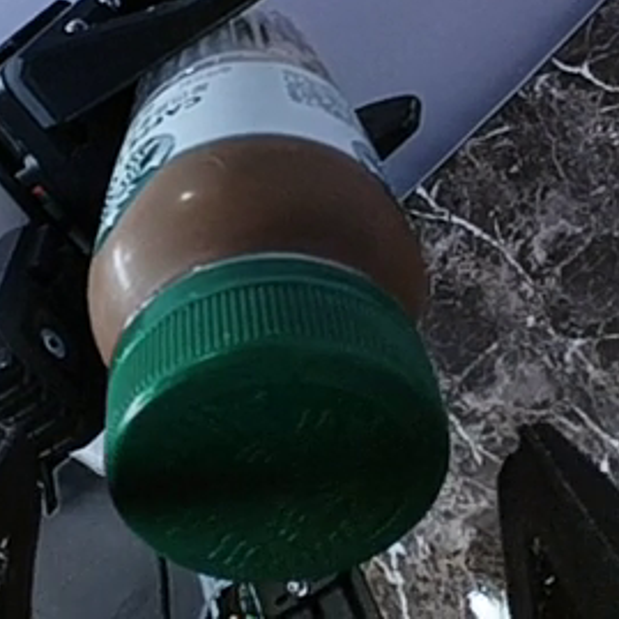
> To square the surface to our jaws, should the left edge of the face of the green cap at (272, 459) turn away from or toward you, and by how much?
0 degrees.
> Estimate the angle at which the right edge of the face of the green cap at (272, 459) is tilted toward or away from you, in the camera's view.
0 degrees.
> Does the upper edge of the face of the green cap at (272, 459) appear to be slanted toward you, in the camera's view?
Yes.
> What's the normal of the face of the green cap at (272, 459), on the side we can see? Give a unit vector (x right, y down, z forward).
[0.05, 0.51, -0.86]
